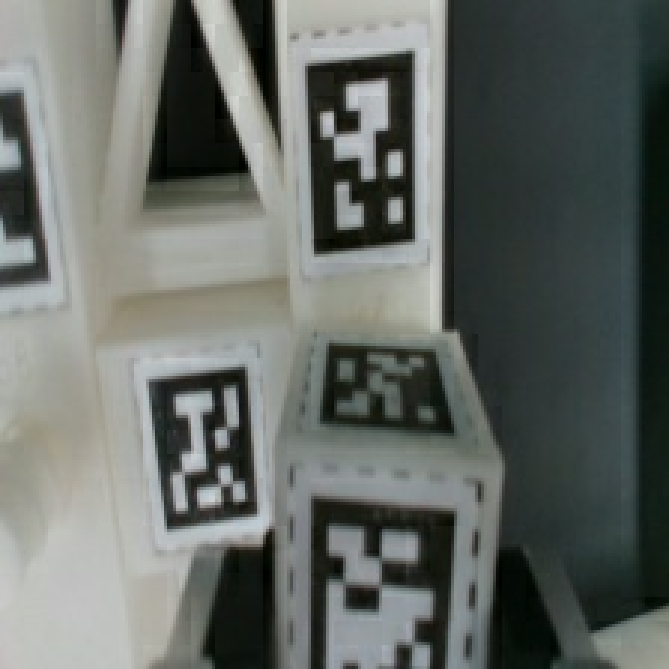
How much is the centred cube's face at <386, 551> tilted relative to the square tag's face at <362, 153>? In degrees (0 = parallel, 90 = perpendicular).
5 degrees
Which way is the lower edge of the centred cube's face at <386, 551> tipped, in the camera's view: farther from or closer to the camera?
farther from the camera
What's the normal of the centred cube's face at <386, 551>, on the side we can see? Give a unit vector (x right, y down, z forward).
(-0.01, 0.24, -0.97)
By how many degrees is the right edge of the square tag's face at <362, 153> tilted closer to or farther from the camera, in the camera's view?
farther from the camera by 5 degrees
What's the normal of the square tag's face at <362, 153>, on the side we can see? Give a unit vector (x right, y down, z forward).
(0.02, 0.32, -0.95)
